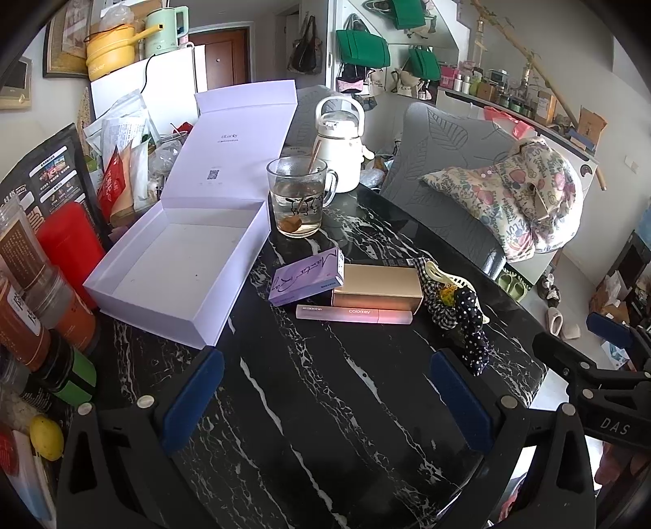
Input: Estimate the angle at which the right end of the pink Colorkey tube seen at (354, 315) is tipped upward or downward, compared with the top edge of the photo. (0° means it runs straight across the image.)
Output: down by 3°
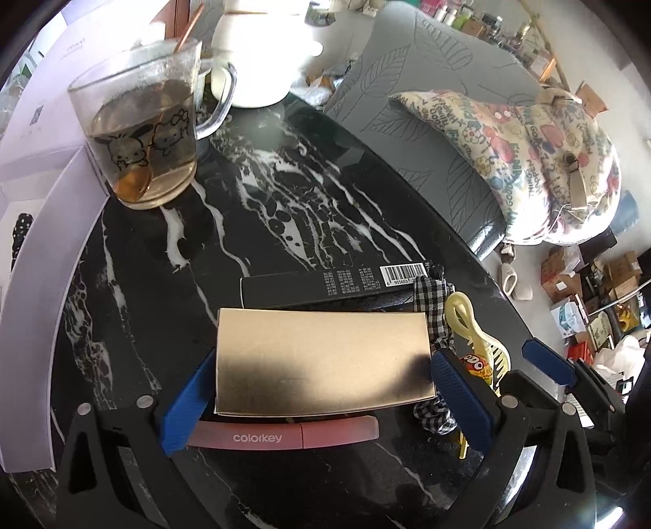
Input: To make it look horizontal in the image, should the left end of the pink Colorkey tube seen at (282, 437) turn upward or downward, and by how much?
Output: turn it up by 2°
